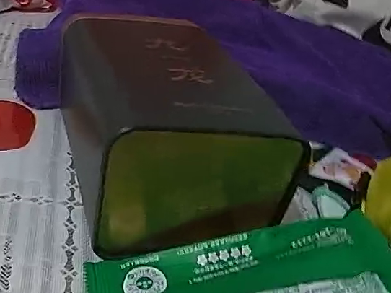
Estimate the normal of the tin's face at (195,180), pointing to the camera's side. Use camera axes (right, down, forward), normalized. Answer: (0.32, 0.56, -0.76)
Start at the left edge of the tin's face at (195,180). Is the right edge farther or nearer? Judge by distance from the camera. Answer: farther
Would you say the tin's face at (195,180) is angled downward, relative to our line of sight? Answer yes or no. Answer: yes
